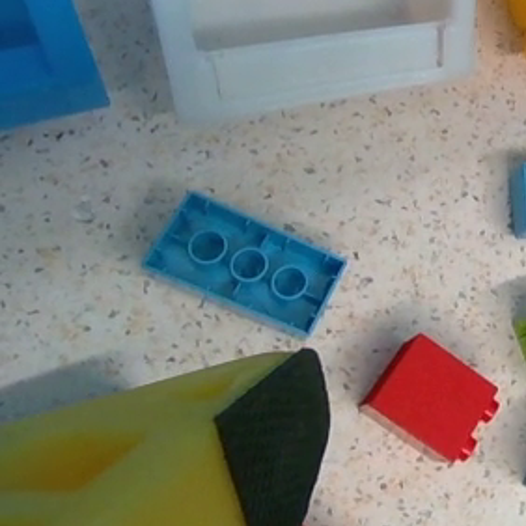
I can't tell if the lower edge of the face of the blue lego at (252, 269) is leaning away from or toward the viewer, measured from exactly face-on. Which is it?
Toward
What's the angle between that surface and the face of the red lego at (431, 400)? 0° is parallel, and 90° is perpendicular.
3 degrees
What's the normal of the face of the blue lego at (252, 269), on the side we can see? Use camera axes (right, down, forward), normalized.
(0.02, -0.25, -0.97)
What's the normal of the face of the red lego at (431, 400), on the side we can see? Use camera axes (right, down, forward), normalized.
(0.01, -0.20, -0.98)
